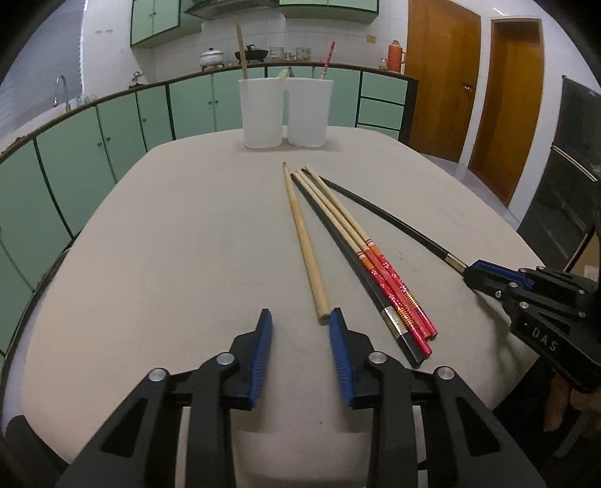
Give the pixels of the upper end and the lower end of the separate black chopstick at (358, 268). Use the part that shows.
(291, 174) and (419, 365)

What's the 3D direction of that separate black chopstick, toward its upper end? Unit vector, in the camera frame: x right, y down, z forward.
[-0.31, -0.61, 0.73]

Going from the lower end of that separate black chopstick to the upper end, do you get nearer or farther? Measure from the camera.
Farther.

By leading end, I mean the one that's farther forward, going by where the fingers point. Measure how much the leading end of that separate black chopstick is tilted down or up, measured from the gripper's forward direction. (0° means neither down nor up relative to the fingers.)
27° up.

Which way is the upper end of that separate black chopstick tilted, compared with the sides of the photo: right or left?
Left.

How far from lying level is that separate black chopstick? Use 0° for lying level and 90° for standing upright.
2°.

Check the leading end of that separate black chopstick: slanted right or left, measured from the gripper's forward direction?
Left.

